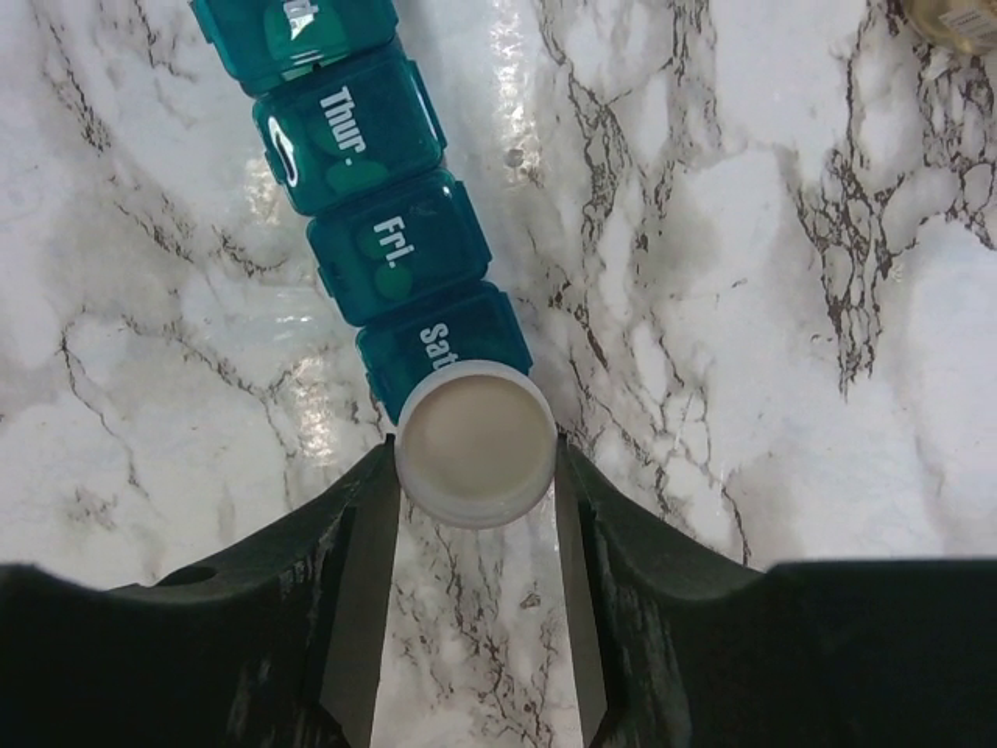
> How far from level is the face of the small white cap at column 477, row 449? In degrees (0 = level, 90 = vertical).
6°
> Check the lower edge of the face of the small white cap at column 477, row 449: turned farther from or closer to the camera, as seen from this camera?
Farther
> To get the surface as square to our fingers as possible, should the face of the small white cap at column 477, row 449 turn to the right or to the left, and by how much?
Turn it 5° left
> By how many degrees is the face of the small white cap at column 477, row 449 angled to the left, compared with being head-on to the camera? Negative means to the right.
-2
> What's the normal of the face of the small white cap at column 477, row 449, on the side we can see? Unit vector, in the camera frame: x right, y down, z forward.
x=0.06, y=0.15, z=-0.99
